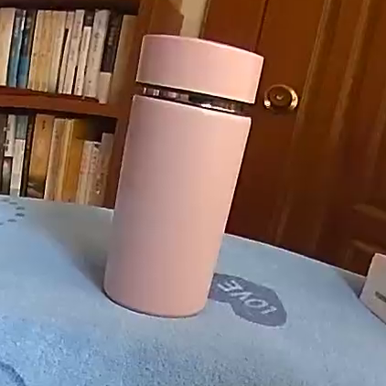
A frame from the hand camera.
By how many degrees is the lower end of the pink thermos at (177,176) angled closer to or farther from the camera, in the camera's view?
farther by 11°

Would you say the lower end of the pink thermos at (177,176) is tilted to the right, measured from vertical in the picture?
no

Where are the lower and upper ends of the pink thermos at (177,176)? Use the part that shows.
(155,316) and (197,38)

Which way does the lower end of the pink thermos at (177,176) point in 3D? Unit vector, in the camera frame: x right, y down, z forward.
(-0.16, 0.97, 0.21)

